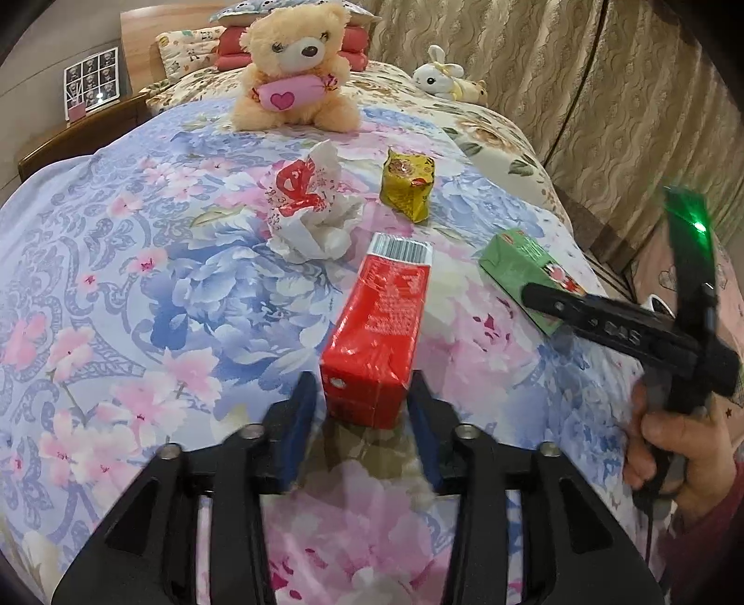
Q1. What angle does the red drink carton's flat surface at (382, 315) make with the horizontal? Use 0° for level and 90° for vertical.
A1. 9°

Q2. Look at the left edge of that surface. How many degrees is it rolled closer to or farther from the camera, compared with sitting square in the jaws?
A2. 2° closer to the camera

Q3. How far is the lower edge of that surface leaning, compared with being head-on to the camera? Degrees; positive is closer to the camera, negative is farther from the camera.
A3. 41

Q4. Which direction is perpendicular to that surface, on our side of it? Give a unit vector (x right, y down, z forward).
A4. x=0.09, y=-0.69, z=-0.72

